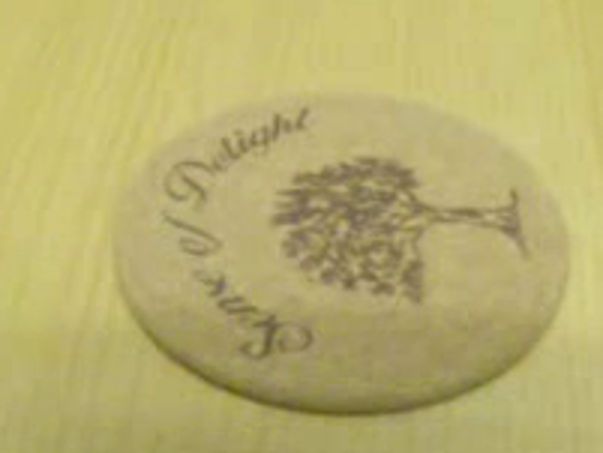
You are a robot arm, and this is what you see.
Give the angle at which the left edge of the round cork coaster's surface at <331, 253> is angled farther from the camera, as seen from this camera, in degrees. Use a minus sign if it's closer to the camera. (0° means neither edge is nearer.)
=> -5
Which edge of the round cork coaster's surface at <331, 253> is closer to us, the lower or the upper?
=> Lower
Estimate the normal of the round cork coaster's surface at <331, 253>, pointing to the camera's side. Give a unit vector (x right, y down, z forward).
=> [0.04, -0.65, -0.76]
